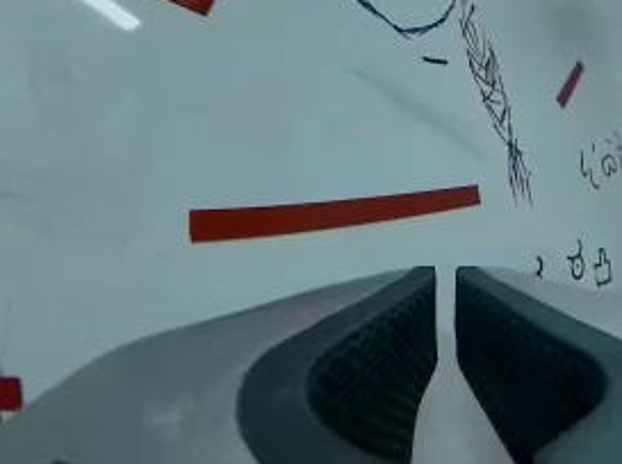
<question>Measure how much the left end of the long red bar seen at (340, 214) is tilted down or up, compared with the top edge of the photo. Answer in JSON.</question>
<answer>{"direction": "down", "degrees": 6}</answer>
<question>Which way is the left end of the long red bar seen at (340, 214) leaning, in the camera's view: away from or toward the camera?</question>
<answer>Toward.</answer>
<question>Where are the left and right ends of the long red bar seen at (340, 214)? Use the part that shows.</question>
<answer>(189, 227) and (479, 194)</answer>
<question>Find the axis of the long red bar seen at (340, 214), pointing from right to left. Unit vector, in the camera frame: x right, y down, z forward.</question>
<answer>x=-0.94, y=0.11, z=-0.31</answer>
